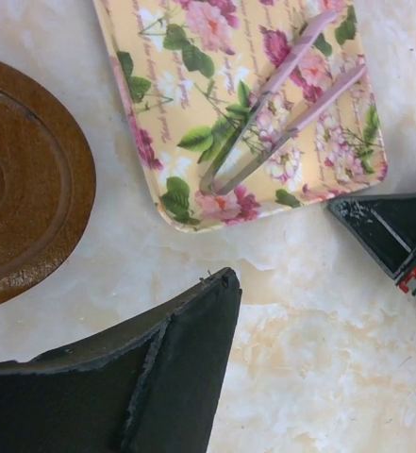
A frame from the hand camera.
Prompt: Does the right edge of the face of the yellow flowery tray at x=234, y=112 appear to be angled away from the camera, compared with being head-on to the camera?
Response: Yep

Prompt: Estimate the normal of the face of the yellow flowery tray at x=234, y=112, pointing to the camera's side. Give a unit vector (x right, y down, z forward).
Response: (0.45, -0.07, -0.89)

